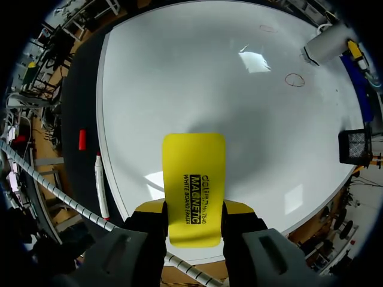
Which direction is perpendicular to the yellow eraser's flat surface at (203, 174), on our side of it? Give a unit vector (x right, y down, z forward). (0.00, -0.06, -1.00)
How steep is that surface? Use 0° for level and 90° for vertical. 4 deg.
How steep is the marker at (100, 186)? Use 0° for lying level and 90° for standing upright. 1 deg.
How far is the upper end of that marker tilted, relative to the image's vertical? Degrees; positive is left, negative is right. 7
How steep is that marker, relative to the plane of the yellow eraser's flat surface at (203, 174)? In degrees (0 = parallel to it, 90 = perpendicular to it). 1 deg.
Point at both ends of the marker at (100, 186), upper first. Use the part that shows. (98, 152) and (106, 220)
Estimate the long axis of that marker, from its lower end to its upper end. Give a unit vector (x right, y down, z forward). (0.04, -1.00, 0.04)
